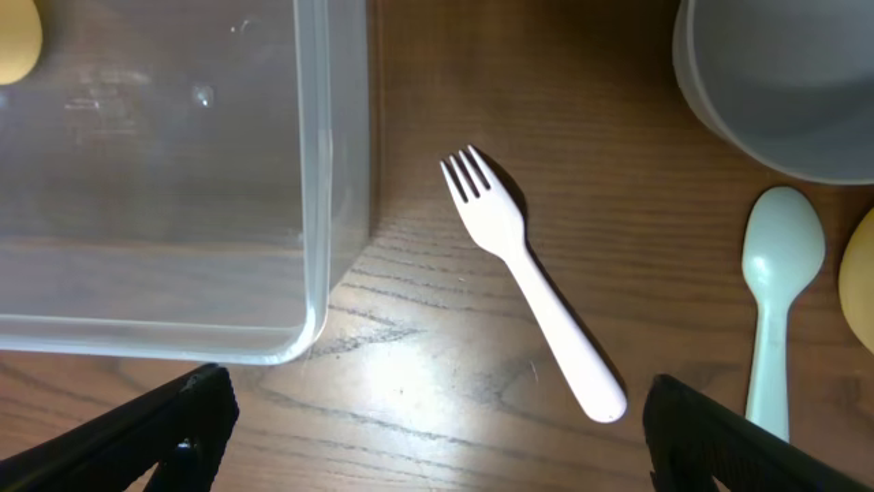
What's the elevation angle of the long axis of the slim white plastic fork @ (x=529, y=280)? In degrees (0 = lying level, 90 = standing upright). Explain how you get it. Ends: lower (x=614, y=420); upper (x=453, y=154)
Axis, upper to lower (right, down, forward): [0.53, 0.83, 0.15]
Up: [-0.11, 0.22, -0.97]
Result: 1°
